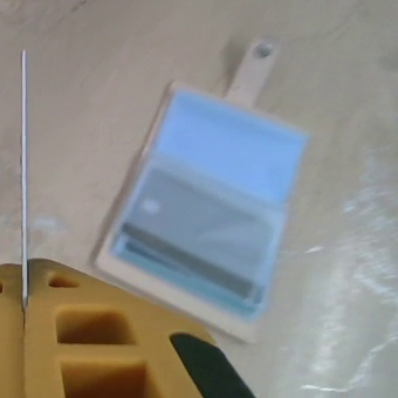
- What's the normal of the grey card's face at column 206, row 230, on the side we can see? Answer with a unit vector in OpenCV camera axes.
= x=0.30, y=-0.32, z=-0.90
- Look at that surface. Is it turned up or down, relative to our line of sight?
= up
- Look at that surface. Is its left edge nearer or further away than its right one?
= nearer
